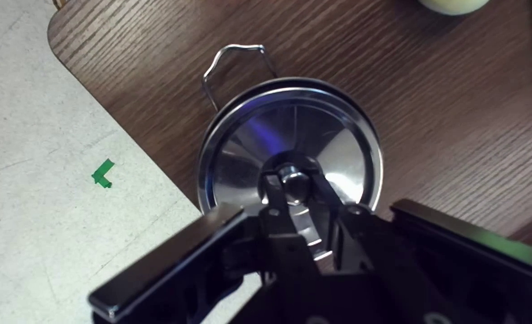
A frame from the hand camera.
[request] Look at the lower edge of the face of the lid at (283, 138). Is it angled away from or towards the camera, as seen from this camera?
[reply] away
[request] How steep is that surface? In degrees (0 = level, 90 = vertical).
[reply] 5 deg
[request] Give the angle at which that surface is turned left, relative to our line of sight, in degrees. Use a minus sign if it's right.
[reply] -8
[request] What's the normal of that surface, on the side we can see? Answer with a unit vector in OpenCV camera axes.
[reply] (0.08, 0.34, -0.94)
